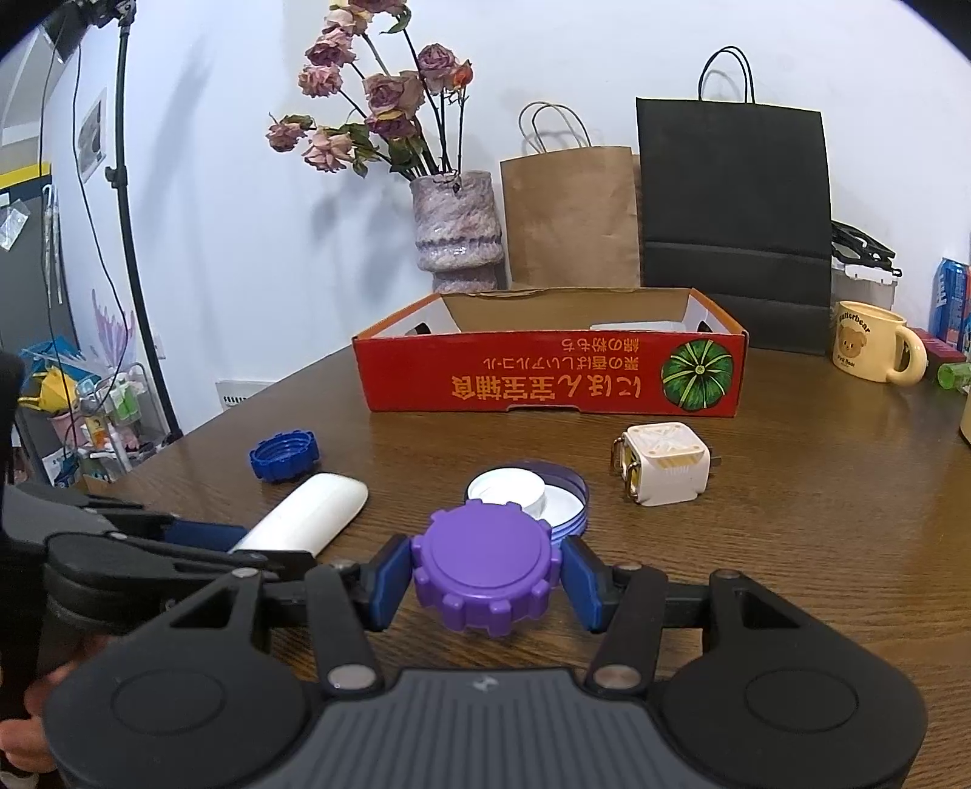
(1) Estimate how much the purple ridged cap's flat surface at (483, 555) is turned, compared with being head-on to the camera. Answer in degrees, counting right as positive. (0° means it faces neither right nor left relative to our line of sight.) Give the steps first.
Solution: Normal (right, down, forward): (0.01, -0.84, -0.54)
Result: 0
